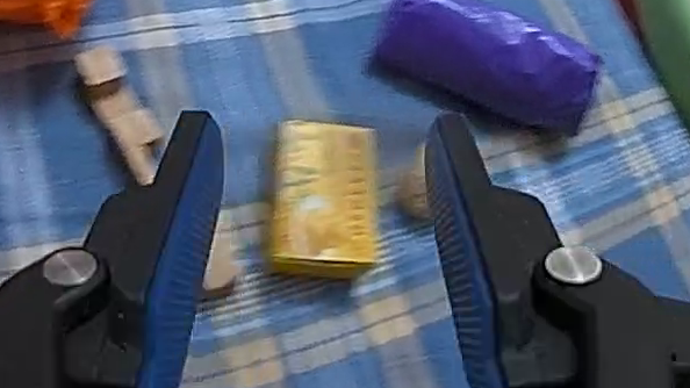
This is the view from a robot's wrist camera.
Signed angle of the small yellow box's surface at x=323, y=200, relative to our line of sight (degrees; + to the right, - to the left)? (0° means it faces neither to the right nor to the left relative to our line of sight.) 17
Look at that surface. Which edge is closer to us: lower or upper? the lower edge
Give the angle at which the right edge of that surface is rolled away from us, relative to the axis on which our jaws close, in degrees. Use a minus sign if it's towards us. 16
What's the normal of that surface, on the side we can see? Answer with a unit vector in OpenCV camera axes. x=0.30, y=-0.34, z=-0.89
